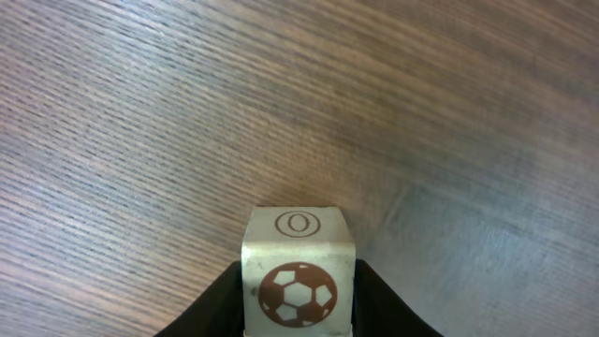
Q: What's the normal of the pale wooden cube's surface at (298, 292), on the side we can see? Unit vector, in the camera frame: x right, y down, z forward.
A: [0.01, 0.16, -0.99]
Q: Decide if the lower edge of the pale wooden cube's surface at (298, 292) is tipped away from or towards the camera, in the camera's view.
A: Away.
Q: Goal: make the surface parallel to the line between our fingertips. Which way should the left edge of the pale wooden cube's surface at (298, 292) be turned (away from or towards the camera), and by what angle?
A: Turn it away from the camera by 1 degree.
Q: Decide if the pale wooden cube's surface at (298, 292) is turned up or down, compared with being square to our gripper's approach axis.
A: Up.
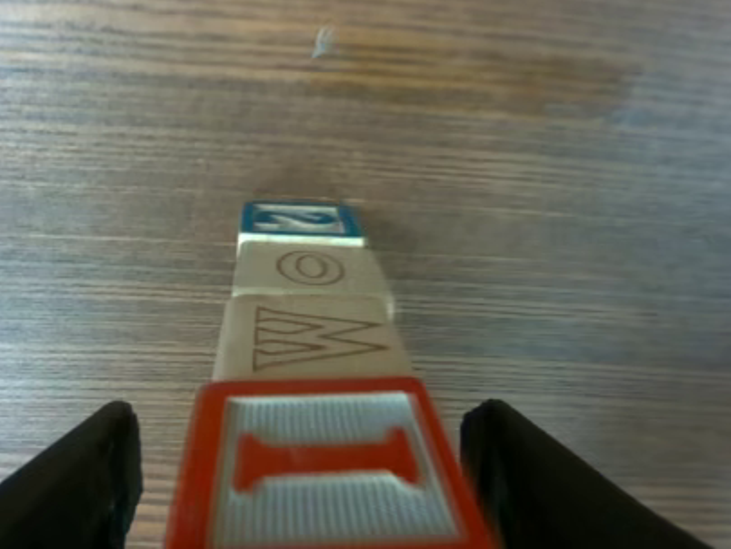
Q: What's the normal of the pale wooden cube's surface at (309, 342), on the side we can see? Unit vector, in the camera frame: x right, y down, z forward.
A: [0.08, -0.94, -0.34]
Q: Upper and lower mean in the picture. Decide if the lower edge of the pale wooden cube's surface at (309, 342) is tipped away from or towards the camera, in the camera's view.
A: Towards.
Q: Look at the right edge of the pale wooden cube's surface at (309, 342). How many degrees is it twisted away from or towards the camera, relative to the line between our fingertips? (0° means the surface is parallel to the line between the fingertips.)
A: Away by 2 degrees.
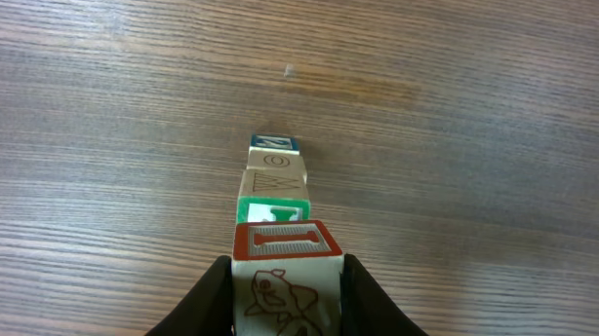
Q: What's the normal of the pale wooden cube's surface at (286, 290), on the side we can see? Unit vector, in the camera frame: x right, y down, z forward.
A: [0.14, 0.06, -0.99]
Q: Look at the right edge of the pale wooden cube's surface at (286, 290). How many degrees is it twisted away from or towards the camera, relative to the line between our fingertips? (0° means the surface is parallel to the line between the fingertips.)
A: Away by 6 degrees.
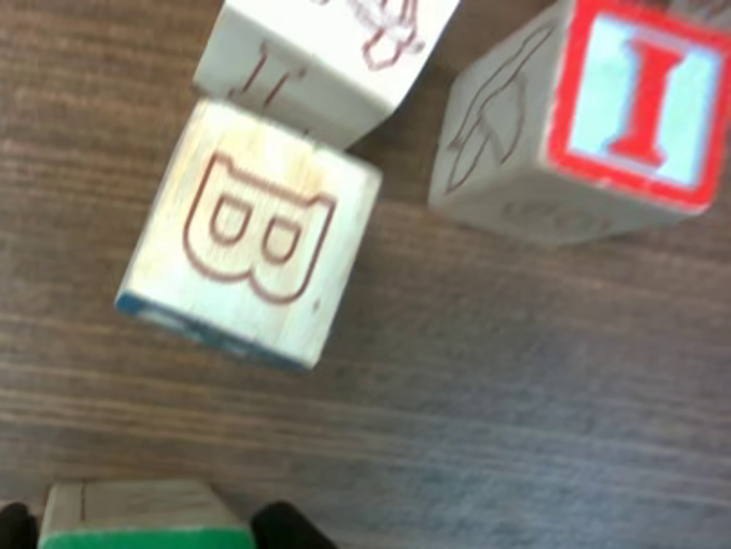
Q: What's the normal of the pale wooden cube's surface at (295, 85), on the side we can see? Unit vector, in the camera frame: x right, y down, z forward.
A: [-0.43, 0.84, -0.34]
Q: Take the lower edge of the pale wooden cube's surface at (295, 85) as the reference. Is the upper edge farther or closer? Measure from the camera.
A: Closer.
